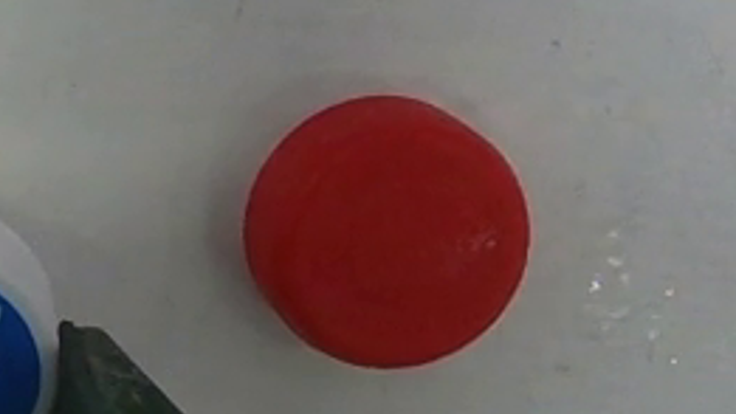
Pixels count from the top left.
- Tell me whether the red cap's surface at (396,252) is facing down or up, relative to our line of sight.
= Down.
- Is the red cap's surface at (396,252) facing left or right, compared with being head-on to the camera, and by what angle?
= Right by 10°.
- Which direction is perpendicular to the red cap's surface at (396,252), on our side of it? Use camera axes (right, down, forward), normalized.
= [0.16, 0.23, -0.96]
